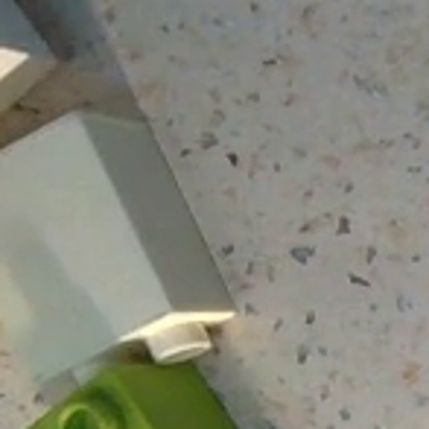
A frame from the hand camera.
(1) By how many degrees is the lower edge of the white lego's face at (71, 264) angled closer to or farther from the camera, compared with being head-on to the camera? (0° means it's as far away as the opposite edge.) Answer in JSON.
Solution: {"direction": "none", "degrees": 0}
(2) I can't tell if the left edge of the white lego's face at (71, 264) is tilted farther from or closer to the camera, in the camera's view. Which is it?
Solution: Farther
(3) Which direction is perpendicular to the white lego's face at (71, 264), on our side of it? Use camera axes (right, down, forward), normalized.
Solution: x=-0.62, y=-0.04, z=-0.78
